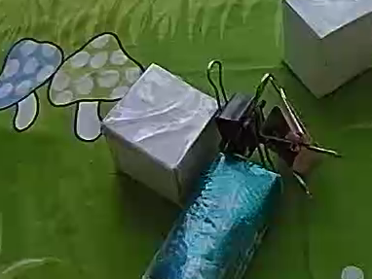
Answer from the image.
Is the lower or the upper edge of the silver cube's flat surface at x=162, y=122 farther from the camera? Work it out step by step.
Normal (right, down, forward): (-0.14, -0.54, -0.83)
Result: Upper.
